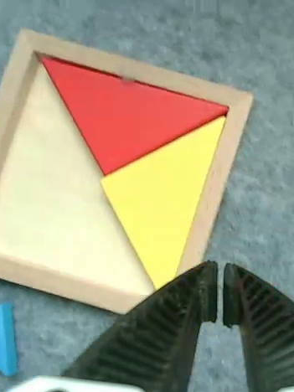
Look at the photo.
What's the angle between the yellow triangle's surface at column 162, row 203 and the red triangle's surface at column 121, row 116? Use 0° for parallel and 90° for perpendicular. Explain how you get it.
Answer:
Normal (right, down, forward): [-0.22, -0.08, -0.97]
Other normal: [-0.25, -0.10, -0.96]
Result: 2°
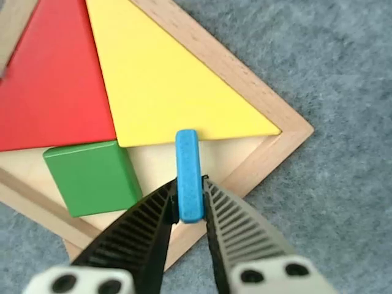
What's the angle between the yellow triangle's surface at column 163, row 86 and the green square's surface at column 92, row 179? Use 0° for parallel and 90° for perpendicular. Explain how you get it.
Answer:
Normal (right, down, forward): [-0.02, 0.37, -0.93]
Other normal: [-0.05, 0.41, -0.91]
Result: 3°
